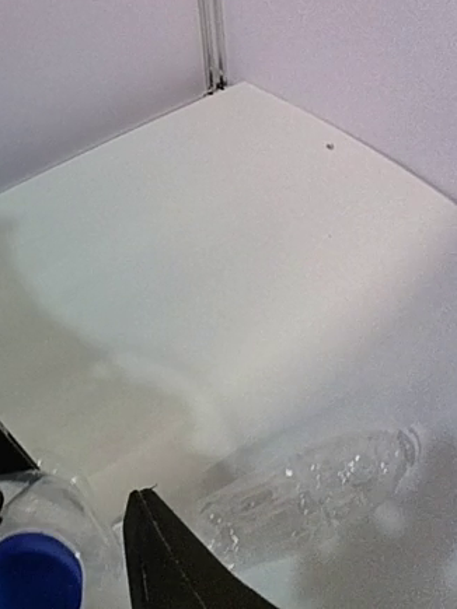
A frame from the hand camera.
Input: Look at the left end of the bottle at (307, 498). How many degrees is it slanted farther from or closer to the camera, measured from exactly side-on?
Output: 21° closer
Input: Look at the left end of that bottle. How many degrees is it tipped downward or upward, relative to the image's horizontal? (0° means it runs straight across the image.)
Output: 24° down
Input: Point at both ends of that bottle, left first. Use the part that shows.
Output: (190, 543) and (420, 441)
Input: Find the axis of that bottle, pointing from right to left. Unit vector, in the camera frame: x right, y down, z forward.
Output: (-0.90, 0.29, -0.31)
